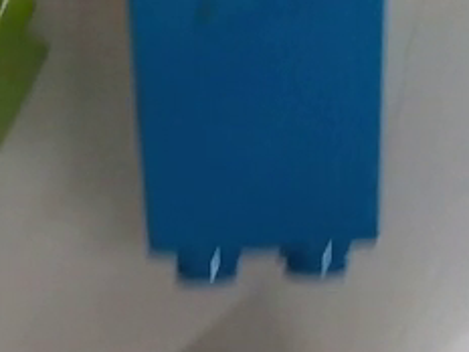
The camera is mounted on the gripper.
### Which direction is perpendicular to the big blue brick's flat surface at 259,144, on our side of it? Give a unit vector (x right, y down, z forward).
(0.03, 0.04, -1.00)

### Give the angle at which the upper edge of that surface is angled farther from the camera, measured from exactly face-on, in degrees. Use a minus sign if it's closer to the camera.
0

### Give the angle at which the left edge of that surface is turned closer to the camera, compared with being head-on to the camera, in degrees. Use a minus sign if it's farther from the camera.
3

